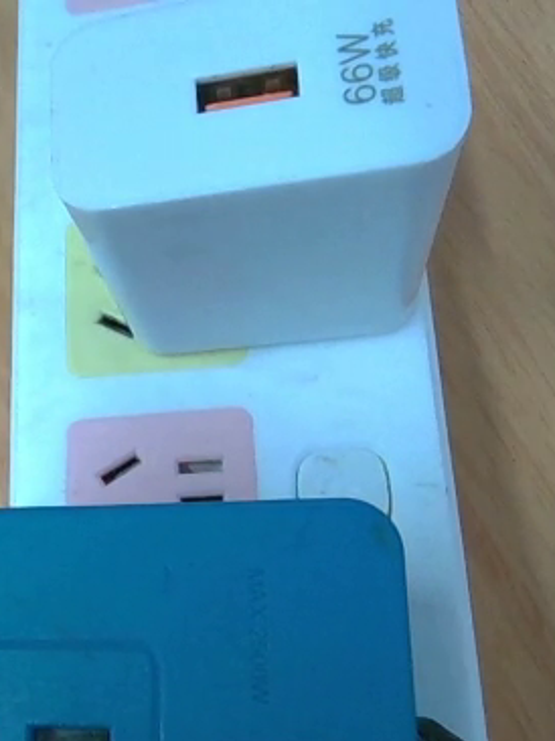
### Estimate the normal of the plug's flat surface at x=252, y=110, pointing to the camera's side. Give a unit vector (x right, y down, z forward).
x=-0.03, y=-0.37, z=-0.93

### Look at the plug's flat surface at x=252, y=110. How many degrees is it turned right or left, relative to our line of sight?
5 deg left

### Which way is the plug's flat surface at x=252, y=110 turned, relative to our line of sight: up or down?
Up

